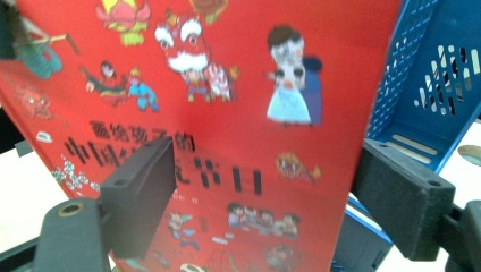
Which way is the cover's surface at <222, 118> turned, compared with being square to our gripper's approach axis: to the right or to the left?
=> Left.
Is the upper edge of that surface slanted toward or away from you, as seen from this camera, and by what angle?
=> Toward by 32 degrees.
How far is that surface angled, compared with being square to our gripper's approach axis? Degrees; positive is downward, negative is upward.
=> 17
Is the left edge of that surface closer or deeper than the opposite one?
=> Deeper.
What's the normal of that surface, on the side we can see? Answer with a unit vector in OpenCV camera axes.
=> [-0.31, 0.55, -0.78]
